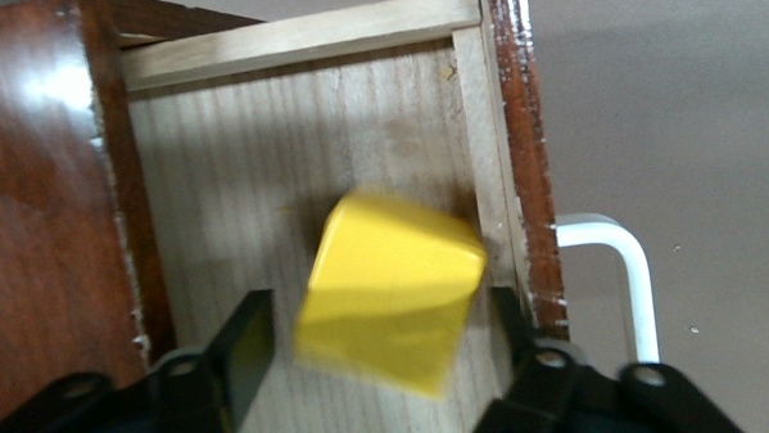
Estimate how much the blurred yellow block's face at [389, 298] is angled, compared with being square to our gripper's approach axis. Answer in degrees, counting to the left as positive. 4
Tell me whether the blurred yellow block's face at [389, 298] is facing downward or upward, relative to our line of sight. down
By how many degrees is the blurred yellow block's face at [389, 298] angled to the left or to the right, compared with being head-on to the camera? 7° left
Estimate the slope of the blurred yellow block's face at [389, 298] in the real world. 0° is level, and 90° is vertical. 6°
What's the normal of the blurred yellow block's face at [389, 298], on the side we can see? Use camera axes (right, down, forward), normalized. [-0.12, 0.22, -0.97]
